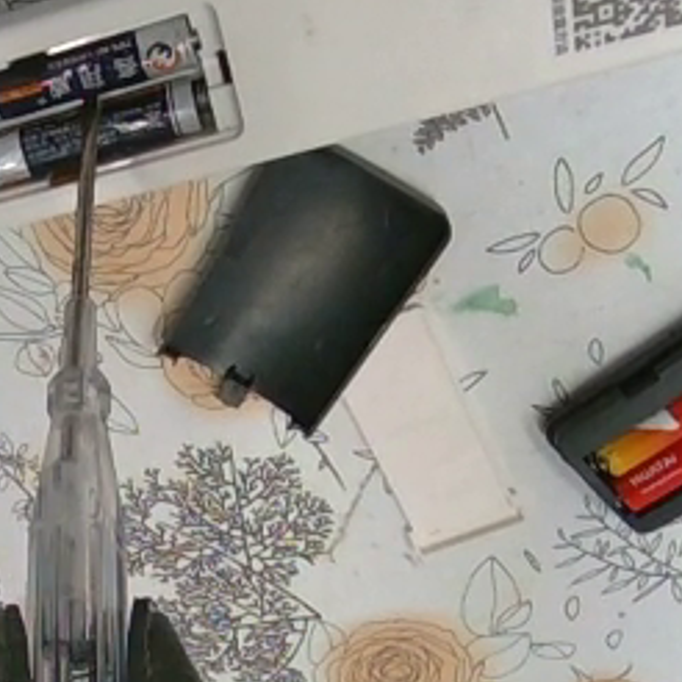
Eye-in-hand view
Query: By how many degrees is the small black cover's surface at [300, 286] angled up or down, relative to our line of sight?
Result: down by 26°
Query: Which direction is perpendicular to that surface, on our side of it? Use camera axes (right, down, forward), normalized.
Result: (-0.08, 0.48, -0.88)
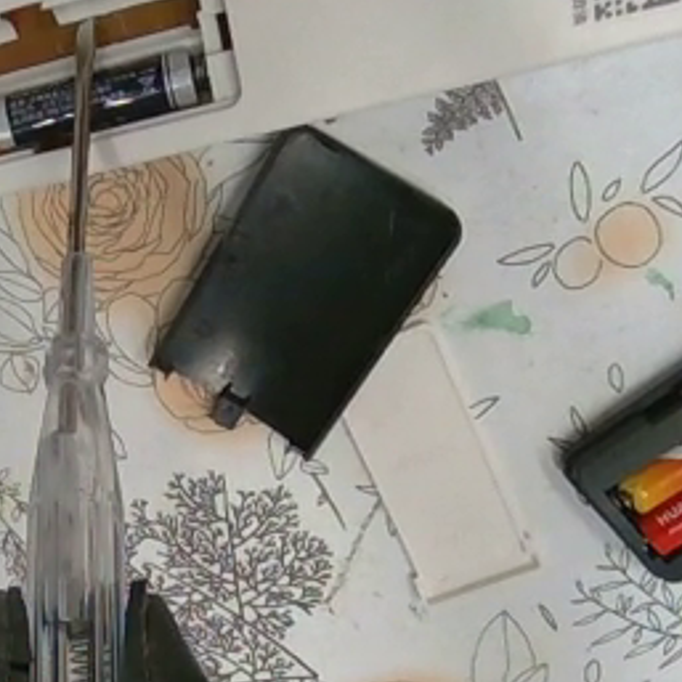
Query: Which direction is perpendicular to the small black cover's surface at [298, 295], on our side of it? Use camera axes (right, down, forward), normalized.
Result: (-0.06, 0.32, -0.94)
